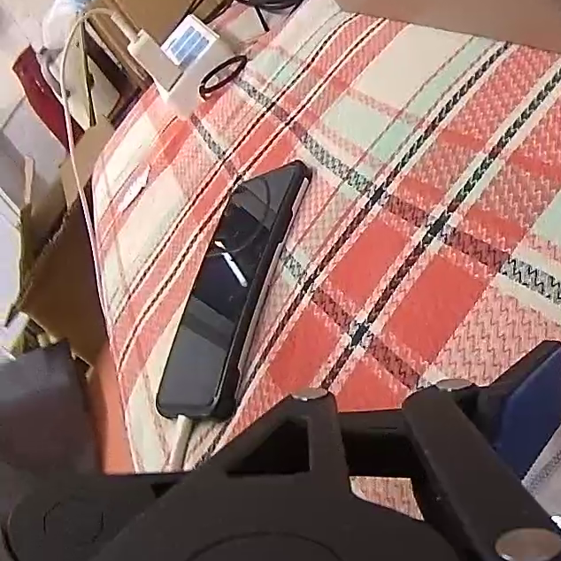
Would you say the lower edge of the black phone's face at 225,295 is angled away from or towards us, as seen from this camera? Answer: towards
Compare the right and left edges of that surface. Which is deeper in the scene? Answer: left
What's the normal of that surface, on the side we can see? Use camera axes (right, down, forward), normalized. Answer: x=-0.71, y=-0.51, z=-0.48
